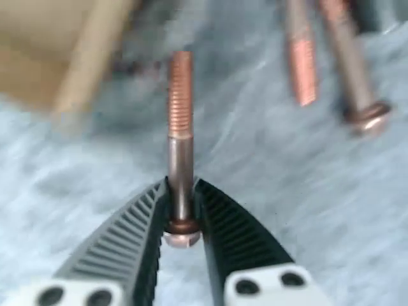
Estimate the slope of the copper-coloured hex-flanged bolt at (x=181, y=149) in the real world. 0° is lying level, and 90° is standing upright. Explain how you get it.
Ends: upper (x=180, y=51); lower (x=181, y=247)
Axis, lower to upper (right, down, forward): [0.00, -1.00, -0.06]
Up: [-0.02, 0.44, -0.90]
Result: 22°
